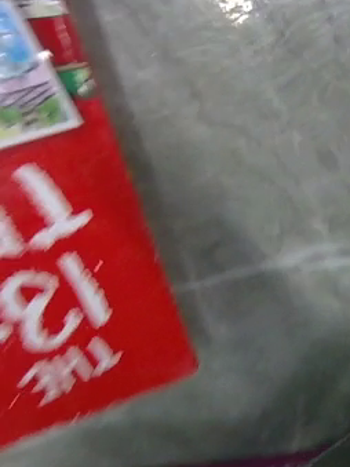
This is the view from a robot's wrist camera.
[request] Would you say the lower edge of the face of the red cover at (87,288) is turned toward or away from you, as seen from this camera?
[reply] Away
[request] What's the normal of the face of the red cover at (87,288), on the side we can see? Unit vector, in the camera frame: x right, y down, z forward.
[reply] [0.19, 0.30, -0.93]
